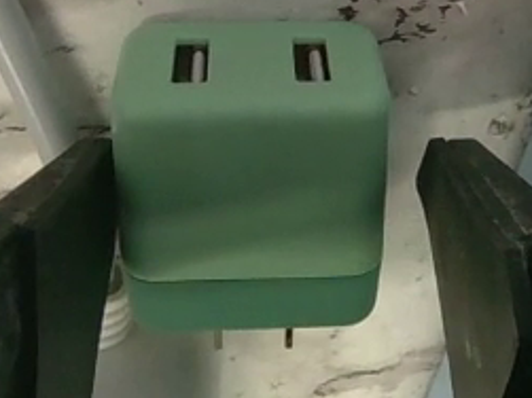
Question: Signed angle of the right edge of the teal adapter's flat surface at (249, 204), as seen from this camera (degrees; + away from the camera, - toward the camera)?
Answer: -1

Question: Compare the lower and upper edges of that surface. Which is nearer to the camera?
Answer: upper

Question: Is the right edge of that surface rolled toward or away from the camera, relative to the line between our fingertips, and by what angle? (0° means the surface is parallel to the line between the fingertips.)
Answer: 2 degrees away

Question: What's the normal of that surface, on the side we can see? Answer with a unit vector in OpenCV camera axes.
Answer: [0.00, 0.57, -0.82]

